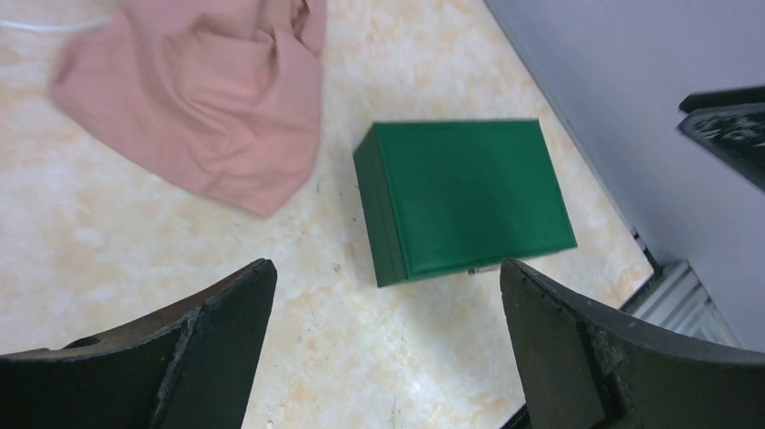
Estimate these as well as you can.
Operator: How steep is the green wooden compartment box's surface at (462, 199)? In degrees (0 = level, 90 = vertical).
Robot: 1 deg
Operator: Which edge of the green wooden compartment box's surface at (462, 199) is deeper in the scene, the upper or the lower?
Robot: upper
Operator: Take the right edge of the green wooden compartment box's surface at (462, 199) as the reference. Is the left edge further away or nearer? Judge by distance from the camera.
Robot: nearer
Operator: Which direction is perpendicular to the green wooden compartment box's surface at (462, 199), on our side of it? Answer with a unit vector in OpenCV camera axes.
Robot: [0.32, -0.28, -0.91]
